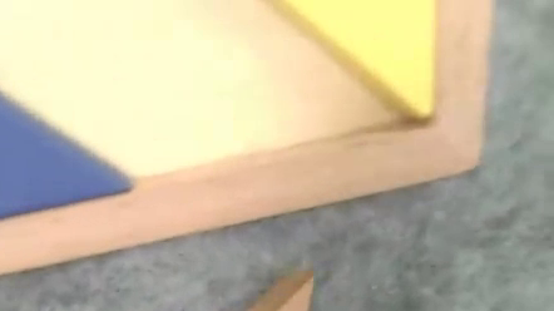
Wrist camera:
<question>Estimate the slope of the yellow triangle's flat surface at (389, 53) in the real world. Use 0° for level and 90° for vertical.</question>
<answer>1°</answer>
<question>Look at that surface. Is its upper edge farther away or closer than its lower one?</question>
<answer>closer</answer>
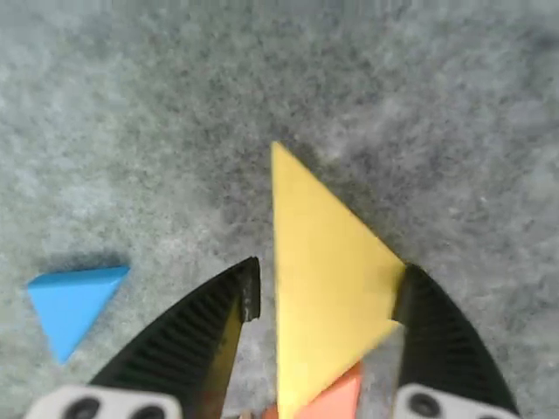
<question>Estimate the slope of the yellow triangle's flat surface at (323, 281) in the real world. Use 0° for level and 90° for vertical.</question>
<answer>6°</answer>
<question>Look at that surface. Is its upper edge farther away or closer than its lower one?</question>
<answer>closer</answer>
